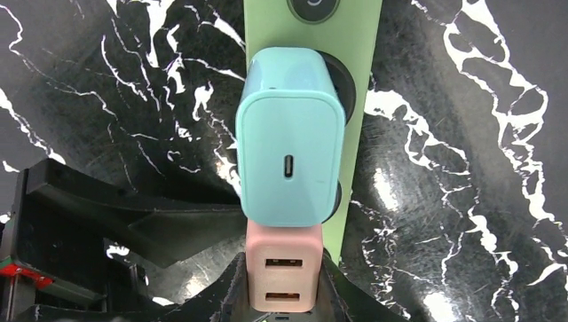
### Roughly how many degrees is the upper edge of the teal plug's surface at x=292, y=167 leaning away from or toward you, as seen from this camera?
Toward by 25°.

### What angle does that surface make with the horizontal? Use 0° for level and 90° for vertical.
10°.

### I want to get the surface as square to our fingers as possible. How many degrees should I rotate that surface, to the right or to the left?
0°.

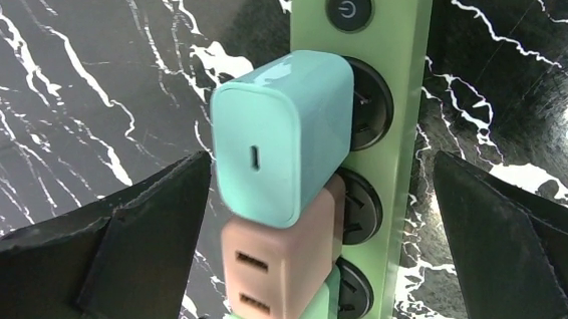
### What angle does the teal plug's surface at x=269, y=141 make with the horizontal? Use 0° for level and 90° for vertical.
1°.

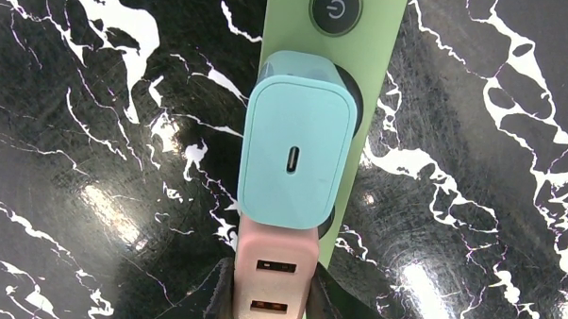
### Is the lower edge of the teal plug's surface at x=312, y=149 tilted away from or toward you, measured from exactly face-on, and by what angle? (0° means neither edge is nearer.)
Away by 16°.

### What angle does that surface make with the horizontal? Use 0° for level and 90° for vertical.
6°.

